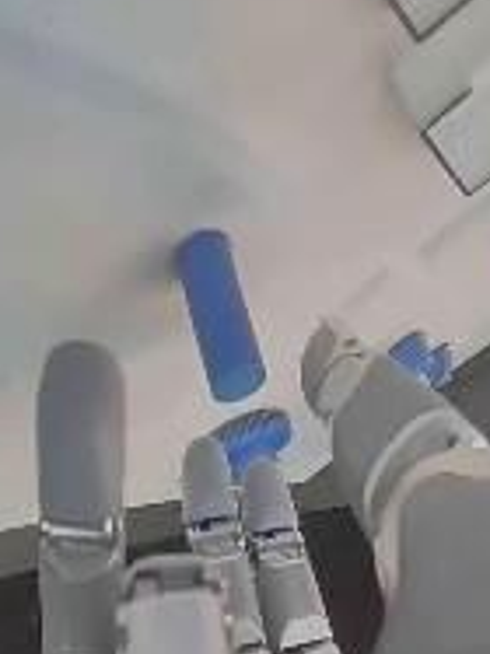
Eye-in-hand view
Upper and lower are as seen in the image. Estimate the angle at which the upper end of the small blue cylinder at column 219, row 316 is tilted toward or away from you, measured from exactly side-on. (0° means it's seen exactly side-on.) Away from me by 34 degrees.
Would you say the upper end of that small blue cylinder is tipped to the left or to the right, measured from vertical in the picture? To the left.
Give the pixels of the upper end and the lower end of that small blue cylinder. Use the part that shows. column 199, row 231 and column 241, row 399
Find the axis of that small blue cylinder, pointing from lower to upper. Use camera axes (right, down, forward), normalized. (-0.28, -0.81, 0.52)
